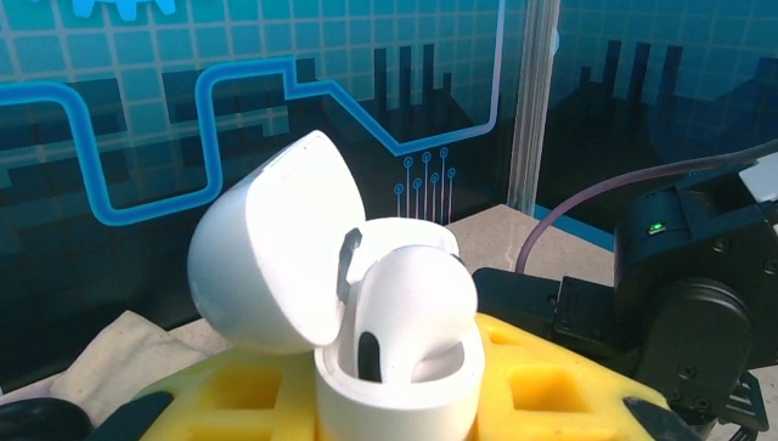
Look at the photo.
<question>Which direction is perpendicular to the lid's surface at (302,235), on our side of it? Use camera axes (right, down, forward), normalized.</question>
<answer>(0.89, -0.43, -0.18)</answer>
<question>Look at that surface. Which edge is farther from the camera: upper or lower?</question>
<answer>the upper edge</answer>
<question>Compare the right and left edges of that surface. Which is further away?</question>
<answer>the right edge</answer>
